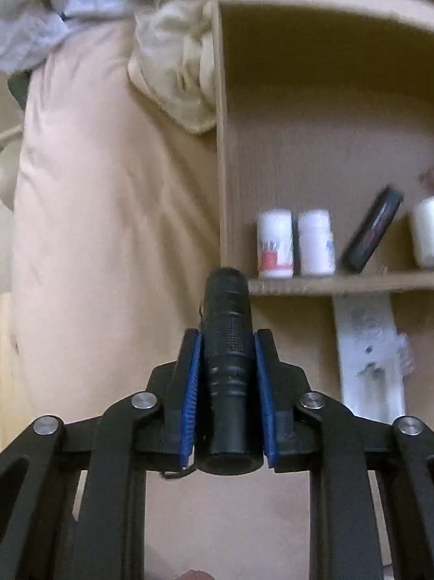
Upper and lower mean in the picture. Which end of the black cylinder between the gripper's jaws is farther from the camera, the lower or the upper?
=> upper
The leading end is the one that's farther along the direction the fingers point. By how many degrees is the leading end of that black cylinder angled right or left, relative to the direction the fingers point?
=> 2 degrees left
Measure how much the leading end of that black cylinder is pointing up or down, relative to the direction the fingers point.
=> 22 degrees up
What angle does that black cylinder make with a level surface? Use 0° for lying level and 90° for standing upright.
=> 34 degrees
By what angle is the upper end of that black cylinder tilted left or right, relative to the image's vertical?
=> 3 degrees left
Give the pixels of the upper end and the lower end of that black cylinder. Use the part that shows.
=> <224, 268> and <233, 474>
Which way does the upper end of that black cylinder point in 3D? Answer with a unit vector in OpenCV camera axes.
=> (-0.01, -0.69, 0.72)
